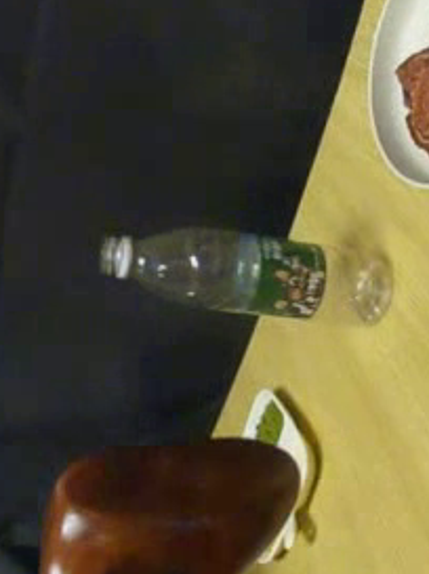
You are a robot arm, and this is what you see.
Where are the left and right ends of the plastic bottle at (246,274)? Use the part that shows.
(100,257) and (391,292)
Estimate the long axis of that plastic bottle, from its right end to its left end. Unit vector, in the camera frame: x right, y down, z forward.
x=-0.98, y=-0.13, z=-0.17
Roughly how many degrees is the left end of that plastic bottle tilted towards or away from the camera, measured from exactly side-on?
Towards by 13°.
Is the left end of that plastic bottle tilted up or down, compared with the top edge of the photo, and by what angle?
Up by 7°.
